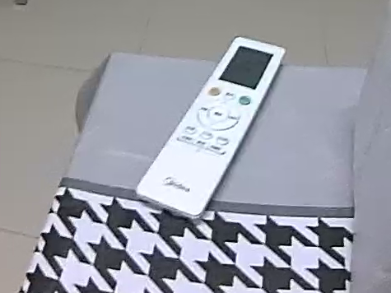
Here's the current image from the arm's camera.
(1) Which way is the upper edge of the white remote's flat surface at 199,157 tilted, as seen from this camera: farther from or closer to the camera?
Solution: Farther from the camera.
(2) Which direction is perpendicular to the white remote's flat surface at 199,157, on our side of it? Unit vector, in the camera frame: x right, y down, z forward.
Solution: [0.00, -0.61, -0.79]
